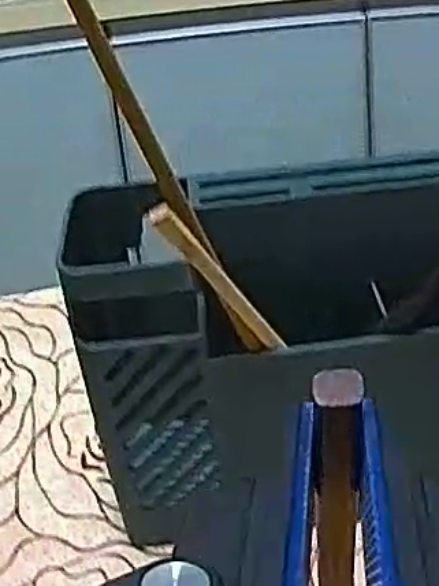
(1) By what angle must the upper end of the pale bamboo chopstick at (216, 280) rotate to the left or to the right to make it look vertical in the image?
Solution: Turn it 39 deg to the right.
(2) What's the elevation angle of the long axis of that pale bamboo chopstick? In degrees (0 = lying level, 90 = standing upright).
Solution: 63 deg.
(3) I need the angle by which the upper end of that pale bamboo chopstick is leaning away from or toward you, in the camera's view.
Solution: 39 deg toward me.
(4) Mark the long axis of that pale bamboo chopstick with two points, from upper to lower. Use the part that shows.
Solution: (157, 205) and (277, 354)
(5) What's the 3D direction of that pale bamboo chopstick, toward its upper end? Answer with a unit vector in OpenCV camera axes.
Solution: x=-0.49, y=-0.60, z=-0.63
